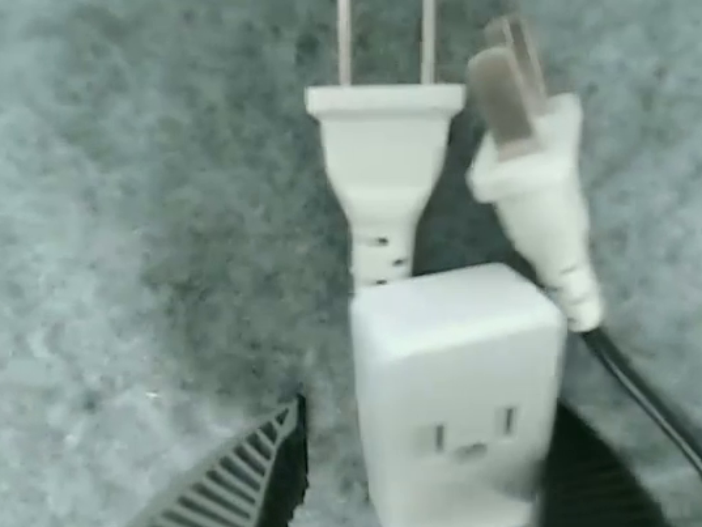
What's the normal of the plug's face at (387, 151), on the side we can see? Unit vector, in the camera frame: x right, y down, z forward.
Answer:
[-0.06, 0.30, -0.95]
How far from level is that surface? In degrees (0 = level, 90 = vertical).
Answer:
4°
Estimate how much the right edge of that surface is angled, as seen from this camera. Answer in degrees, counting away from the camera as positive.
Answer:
0
